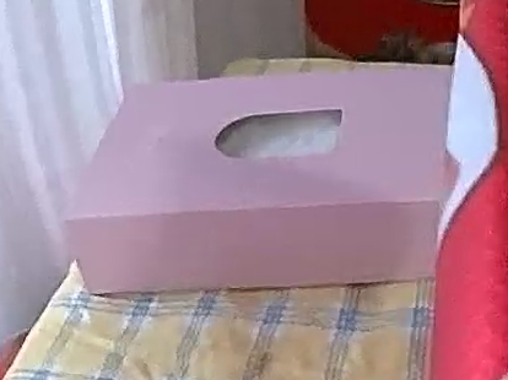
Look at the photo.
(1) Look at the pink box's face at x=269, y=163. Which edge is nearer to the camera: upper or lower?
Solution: Lower.
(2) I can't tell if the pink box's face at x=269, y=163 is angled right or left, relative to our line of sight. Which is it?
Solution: Left.
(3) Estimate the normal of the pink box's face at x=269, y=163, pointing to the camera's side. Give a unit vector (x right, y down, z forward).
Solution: [-0.17, -0.81, -0.57]
